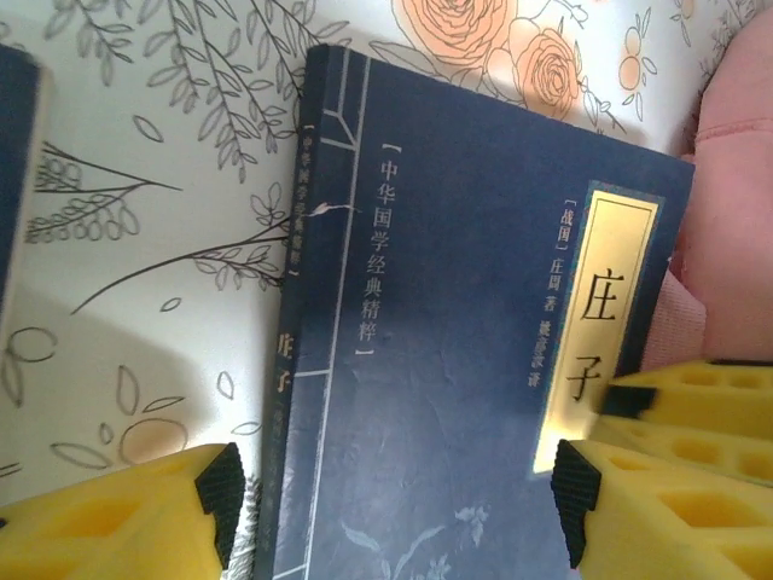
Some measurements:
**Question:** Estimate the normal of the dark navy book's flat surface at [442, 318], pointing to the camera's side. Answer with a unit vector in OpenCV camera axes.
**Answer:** (0.51, 0.21, -0.83)

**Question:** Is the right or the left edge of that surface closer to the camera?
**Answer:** the left edge

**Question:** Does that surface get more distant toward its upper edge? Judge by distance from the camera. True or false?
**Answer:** false

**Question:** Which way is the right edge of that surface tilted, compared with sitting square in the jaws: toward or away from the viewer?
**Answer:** away from the viewer

